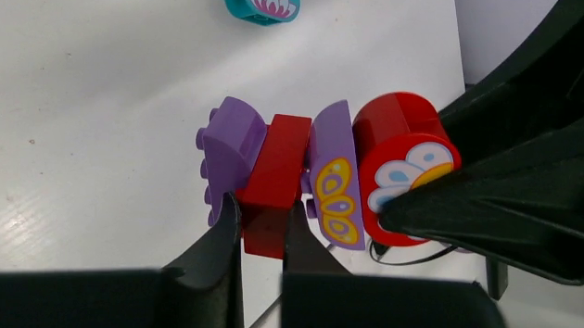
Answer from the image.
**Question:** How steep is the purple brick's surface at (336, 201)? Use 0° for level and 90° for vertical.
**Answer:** 58°

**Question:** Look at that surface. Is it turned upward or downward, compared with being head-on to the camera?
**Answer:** Down

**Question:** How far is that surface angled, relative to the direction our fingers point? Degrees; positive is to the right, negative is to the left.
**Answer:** -13

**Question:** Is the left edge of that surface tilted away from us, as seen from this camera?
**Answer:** Yes

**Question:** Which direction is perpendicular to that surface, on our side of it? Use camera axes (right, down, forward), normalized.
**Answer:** x=-0.21, y=0.58, z=-0.79

